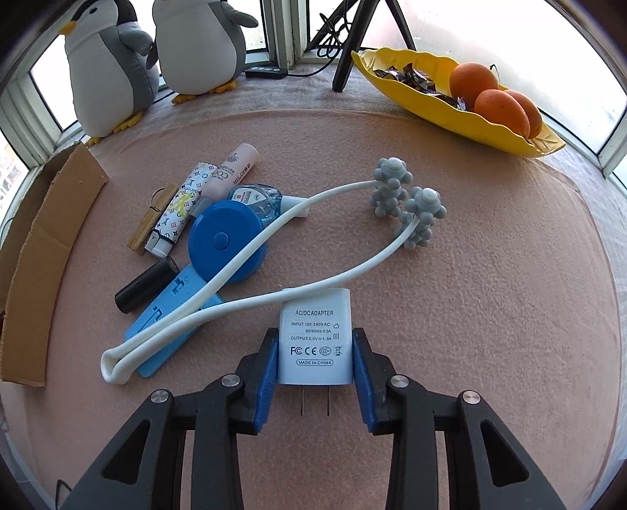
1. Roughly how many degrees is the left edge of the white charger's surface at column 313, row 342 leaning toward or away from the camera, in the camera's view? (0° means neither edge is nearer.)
3° away from the camera
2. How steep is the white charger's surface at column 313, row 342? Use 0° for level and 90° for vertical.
3°
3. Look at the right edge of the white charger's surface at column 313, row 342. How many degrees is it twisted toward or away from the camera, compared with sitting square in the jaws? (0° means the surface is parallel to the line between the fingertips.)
3° toward the camera
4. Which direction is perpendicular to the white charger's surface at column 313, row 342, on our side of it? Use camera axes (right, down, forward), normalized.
[-0.05, -0.48, -0.88]
